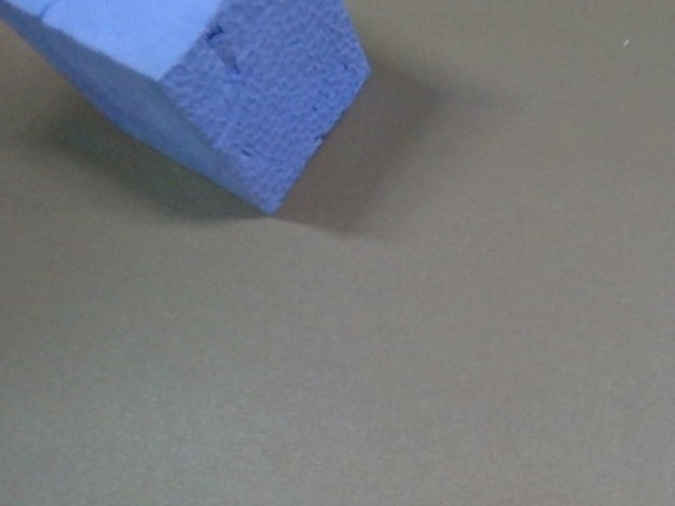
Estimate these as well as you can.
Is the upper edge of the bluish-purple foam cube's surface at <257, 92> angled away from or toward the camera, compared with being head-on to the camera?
Toward
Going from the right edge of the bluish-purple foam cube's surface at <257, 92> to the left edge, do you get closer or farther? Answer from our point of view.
Closer
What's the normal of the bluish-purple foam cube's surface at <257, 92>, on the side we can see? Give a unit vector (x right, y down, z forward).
x=0.78, y=0.42, z=-0.47
